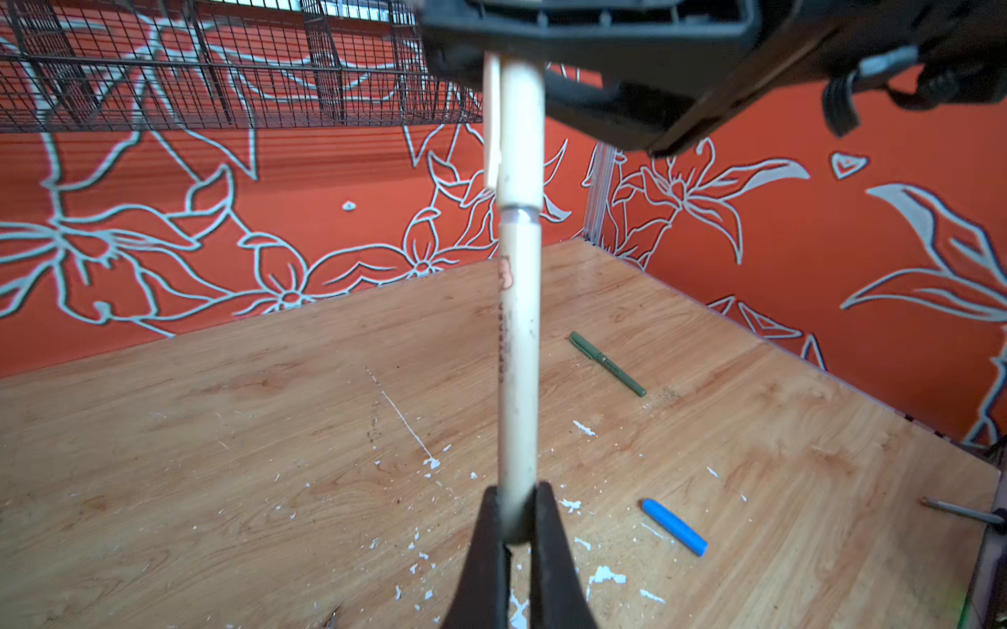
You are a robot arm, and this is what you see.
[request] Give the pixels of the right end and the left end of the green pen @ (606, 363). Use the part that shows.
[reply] (645, 394) and (570, 334)
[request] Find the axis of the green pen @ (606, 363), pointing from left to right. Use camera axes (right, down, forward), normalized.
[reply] x=0.58, y=0.49, z=-0.65
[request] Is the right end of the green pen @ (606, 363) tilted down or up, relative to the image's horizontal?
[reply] Down
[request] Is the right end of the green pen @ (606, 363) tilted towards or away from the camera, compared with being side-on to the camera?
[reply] Towards
